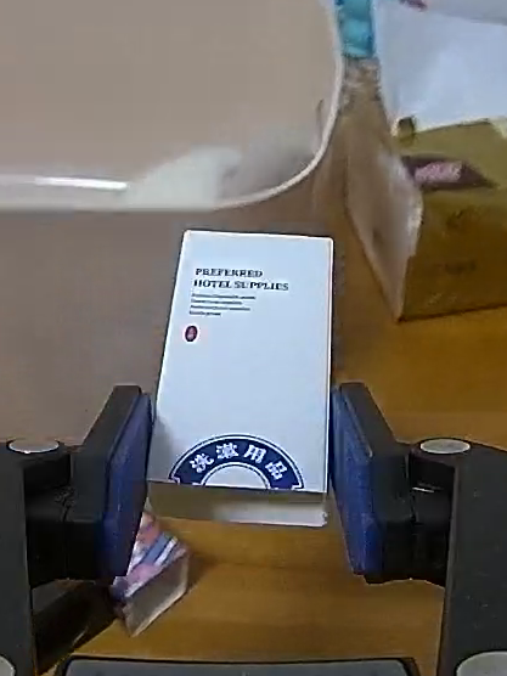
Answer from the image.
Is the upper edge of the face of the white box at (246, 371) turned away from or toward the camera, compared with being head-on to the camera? away from the camera
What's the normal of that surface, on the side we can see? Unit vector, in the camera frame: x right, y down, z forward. (0.02, -0.66, -0.75)
